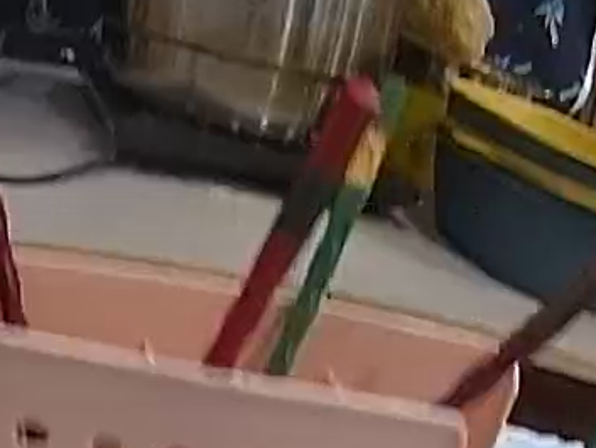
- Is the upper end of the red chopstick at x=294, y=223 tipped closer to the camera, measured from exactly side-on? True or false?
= True
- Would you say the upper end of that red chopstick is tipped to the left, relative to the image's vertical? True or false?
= False
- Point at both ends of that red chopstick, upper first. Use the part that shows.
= x=370, y=78 and x=214, y=368
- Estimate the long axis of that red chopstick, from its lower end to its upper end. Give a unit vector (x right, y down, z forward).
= x=0.42, y=-0.74, z=-0.53
